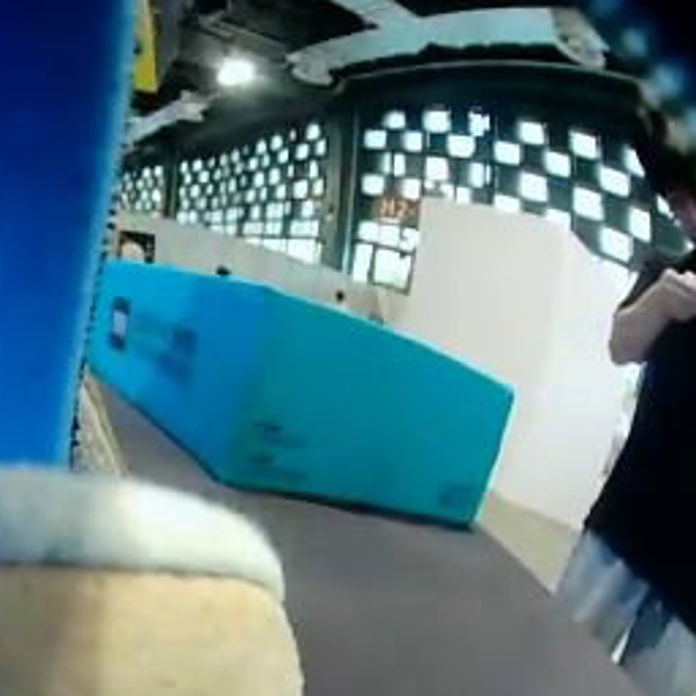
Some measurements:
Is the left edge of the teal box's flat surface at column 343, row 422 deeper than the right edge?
no

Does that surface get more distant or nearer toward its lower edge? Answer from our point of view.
more distant

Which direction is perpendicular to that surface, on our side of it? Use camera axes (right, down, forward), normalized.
x=0.60, y=0.23, z=-0.76

